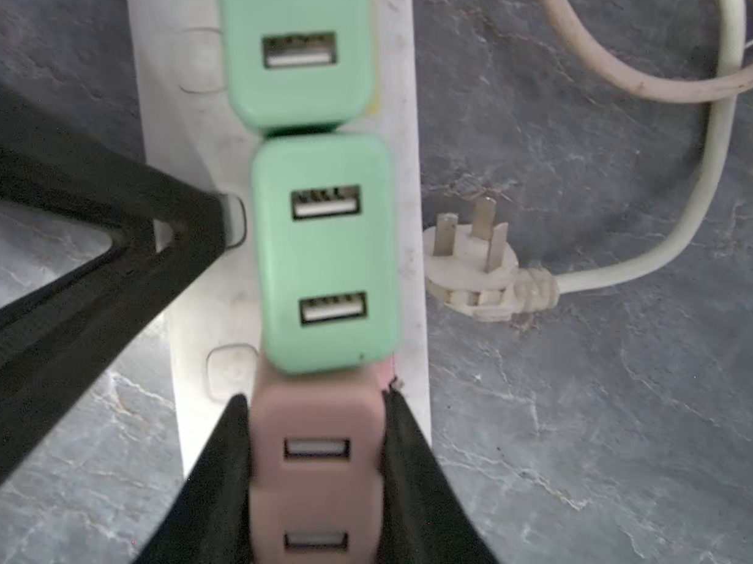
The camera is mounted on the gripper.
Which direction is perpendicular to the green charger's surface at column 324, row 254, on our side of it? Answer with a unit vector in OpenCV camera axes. x=0.26, y=0.27, z=-0.93
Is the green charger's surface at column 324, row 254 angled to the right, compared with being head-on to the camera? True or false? true
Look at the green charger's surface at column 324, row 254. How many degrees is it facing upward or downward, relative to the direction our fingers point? 22° up
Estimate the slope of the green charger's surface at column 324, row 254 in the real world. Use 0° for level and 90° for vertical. 2°
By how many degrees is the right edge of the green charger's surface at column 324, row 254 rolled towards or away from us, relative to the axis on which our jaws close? 6° away
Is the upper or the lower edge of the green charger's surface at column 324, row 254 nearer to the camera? upper
